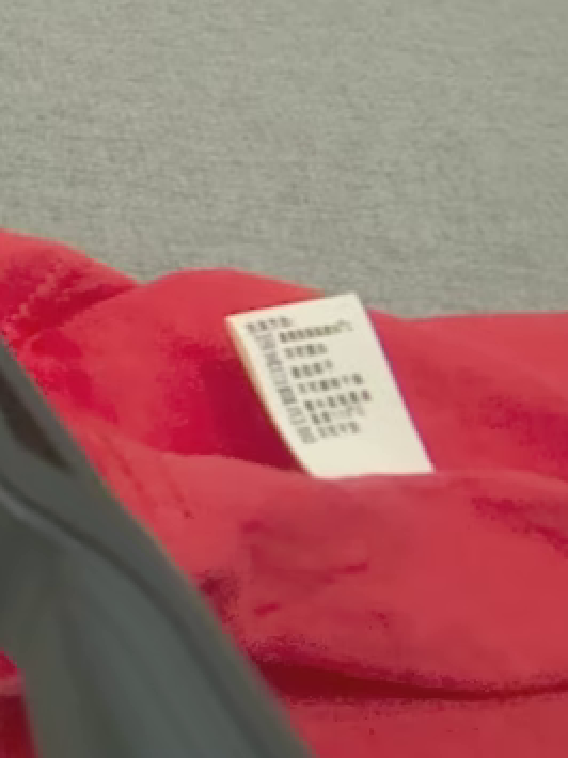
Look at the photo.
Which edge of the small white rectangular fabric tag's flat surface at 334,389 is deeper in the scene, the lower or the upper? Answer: upper
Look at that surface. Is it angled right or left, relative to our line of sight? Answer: right
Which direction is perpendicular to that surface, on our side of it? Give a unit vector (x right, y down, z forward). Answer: (0.57, -0.32, -0.76)
